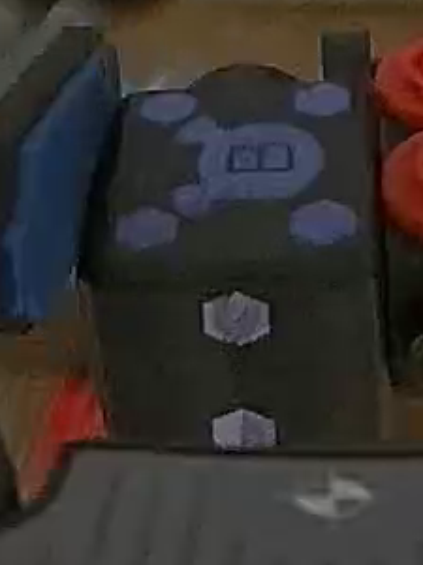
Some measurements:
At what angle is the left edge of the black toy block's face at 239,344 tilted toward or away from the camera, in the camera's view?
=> 5 deg away from the camera
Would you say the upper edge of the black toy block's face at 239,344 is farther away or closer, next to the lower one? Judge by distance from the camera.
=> closer
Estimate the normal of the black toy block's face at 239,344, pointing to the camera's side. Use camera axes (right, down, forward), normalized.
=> [-0.09, 0.52, -0.85]
